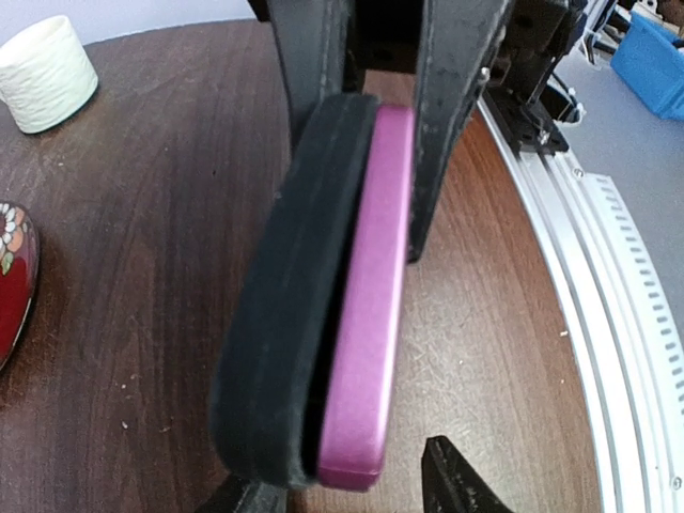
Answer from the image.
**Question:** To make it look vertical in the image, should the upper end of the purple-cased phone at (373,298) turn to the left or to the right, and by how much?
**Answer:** turn it 7° left

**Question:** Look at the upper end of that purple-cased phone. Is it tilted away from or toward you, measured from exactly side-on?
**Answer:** away

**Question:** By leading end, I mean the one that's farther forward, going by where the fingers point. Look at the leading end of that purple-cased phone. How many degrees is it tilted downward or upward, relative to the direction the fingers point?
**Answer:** 39° up

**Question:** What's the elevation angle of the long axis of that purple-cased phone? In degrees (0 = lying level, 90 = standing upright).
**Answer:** 3°

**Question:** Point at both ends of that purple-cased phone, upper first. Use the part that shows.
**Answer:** (394,105) and (347,489)

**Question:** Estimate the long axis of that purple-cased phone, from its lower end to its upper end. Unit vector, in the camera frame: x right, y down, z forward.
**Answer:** [0.15, -0.88, 0.46]

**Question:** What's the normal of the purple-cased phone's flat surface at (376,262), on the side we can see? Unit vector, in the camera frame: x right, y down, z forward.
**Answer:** [0.02, -0.47, -0.88]

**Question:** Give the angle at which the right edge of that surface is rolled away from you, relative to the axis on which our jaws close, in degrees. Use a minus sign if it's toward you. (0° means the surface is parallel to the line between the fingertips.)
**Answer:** 3

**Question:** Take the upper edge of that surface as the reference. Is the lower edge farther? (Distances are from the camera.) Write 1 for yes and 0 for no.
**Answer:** 0

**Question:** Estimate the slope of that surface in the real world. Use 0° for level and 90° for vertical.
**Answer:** 4°

